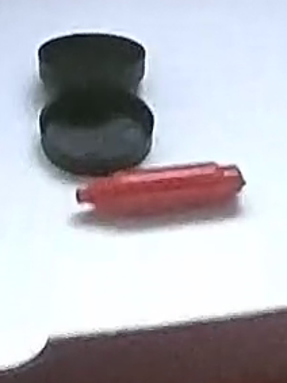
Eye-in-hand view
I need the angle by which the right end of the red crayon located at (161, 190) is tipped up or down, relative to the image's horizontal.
up by 5 degrees
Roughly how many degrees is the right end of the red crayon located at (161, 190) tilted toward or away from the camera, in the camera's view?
away from the camera by 7 degrees
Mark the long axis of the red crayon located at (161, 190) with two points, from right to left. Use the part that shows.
(244, 182) and (77, 197)
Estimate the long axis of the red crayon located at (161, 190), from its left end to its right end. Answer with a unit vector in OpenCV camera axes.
(0.99, -0.08, 0.11)
